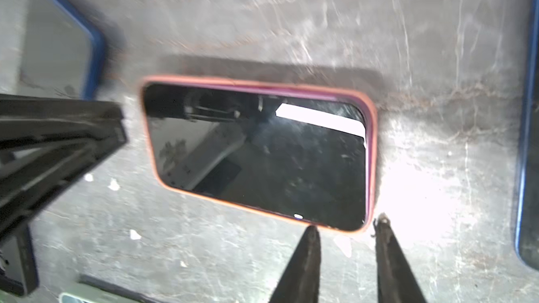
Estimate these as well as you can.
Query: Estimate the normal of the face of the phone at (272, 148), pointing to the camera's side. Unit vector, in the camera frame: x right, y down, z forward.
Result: x=-0.53, y=0.42, z=-0.74
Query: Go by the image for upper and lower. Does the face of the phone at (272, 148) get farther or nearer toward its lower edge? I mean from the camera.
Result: farther
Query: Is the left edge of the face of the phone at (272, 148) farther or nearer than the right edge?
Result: farther
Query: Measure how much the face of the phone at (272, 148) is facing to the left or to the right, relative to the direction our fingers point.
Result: 19 degrees left
